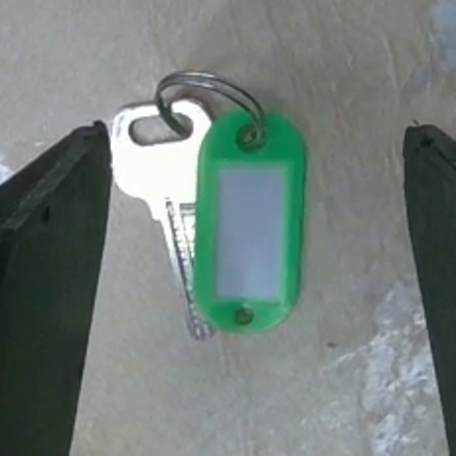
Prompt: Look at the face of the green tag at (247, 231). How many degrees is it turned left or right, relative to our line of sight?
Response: left by 10°

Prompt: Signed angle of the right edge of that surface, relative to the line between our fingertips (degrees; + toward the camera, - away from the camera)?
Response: 8

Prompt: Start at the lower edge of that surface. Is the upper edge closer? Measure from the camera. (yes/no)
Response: yes

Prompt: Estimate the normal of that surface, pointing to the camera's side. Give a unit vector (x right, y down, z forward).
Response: [-0.18, 0.39, -0.90]

